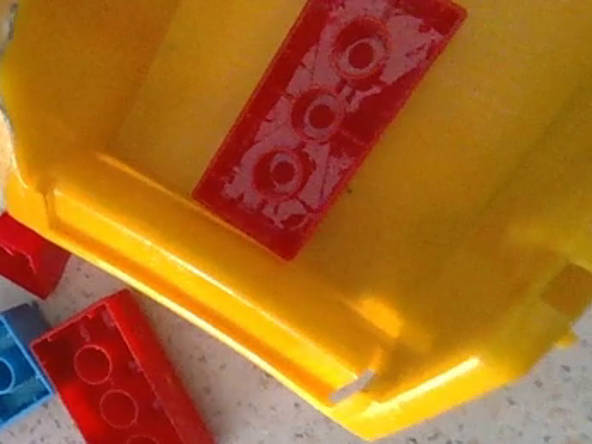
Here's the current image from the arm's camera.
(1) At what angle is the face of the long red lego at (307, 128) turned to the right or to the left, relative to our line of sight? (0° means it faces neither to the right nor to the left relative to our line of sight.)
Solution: 7° left
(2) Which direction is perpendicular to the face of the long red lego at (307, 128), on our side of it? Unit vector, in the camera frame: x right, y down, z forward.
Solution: [-0.13, 0.14, -0.98]
